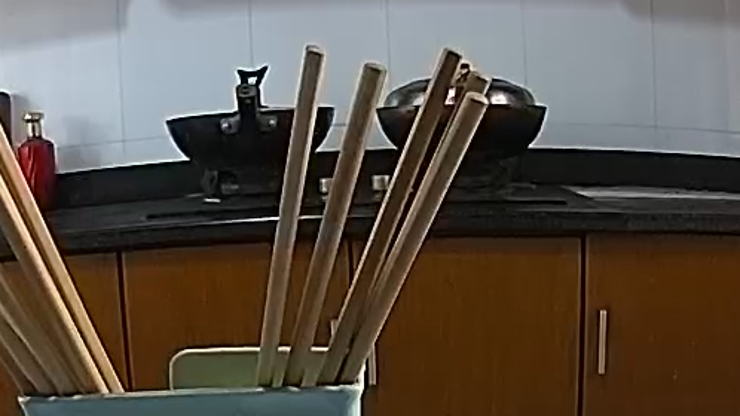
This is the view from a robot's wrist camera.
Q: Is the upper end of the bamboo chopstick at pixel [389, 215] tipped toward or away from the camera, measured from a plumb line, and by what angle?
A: 15 degrees toward
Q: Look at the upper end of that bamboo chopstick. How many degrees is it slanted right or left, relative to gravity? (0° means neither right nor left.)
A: 22 degrees right
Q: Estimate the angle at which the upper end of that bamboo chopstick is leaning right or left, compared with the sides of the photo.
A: 22 degrees right
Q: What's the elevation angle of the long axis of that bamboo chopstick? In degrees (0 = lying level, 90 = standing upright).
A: 64 degrees
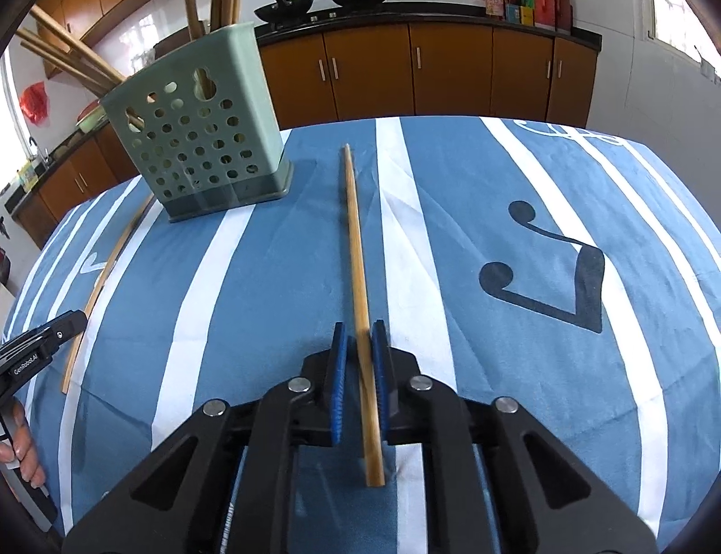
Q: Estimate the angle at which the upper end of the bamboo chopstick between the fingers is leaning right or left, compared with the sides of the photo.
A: 5 degrees left
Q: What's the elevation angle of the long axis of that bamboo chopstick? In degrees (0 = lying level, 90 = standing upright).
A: 1 degree
